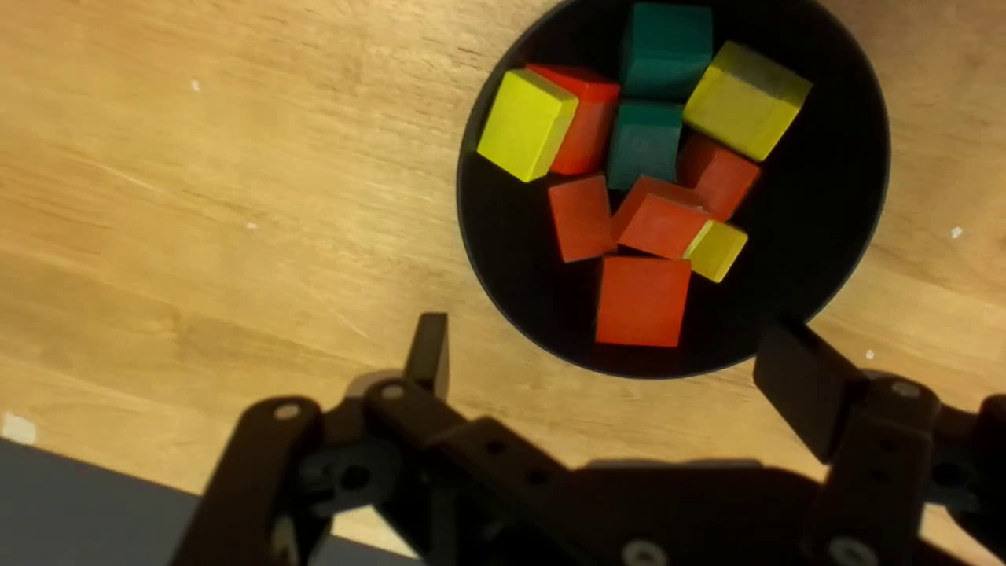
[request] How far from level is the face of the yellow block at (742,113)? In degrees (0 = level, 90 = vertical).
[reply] 19 degrees
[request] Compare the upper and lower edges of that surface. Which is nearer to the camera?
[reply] upper
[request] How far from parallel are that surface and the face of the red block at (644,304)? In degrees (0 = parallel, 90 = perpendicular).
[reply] 24 degrees
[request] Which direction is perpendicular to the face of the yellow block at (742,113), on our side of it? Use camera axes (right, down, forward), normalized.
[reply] x=-0.37, y=0.49, z=-0.79
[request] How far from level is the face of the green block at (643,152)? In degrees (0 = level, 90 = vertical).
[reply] 16 degrees
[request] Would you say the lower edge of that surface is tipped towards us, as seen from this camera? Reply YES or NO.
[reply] NO
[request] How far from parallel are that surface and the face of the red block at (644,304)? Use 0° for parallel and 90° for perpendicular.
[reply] 22 degrees
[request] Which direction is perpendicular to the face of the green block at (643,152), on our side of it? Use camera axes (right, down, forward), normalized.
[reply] x=0.03, y=0.61, z=-0.79
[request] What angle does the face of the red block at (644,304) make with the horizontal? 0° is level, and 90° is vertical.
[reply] 7 degrees
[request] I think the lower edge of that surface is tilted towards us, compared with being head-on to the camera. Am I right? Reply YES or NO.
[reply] NO
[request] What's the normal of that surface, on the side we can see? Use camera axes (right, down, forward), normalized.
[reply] x=-0.05, y=0.28, z=-0.96
